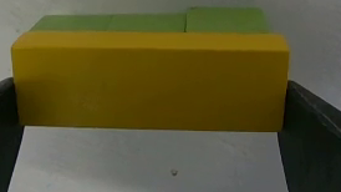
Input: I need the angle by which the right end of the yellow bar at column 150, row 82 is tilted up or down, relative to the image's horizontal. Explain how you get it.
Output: Ends: right column 288, row 84; left column 10, row 80
Result: 1° down
